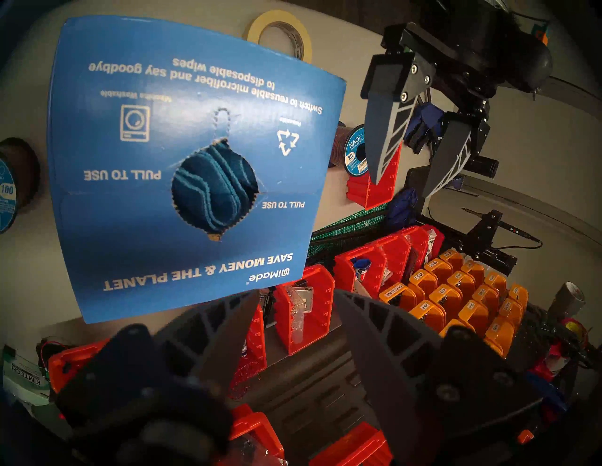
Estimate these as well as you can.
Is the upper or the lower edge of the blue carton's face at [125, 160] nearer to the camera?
the upper edge

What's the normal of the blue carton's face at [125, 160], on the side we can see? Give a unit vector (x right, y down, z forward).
[0.57, 0.42, -0.71]

